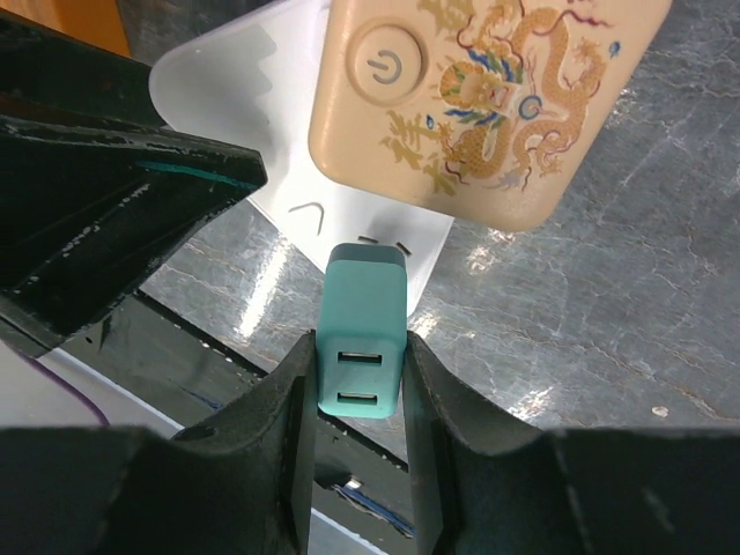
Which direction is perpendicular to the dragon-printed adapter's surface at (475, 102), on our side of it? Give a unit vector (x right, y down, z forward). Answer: [-0.14, 0.60, -0.79]
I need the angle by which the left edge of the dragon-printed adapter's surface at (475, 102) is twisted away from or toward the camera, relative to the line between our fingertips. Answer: away by 9 deg
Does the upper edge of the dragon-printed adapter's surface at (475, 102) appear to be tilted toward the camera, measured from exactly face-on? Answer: yes
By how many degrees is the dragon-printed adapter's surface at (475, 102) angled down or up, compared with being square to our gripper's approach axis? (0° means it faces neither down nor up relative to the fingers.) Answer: up by 12 deg
